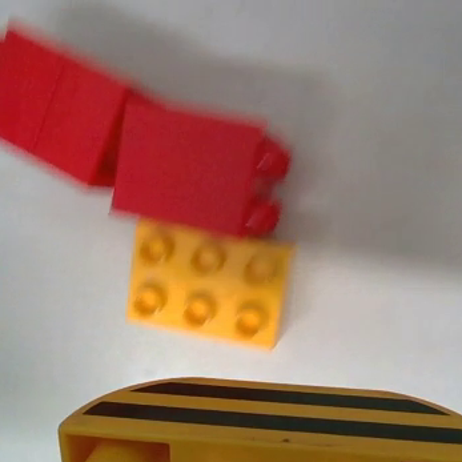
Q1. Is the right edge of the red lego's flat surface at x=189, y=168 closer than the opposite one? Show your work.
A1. Normal (right, down, forward): [-0.23, 0.04, -0.97]
Result: yes

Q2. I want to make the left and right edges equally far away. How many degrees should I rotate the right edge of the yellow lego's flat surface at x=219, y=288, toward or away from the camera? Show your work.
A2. Normal (right, down, forward): [-0.24, 0.04, -0.97]
Result: turn it 16° away from the camera

